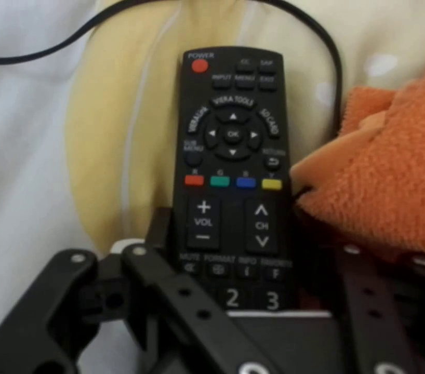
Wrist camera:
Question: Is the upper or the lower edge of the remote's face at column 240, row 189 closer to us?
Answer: Lower.

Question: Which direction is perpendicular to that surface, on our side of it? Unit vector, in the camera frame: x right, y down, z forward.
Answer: [0.04, -0.39, -0.92]

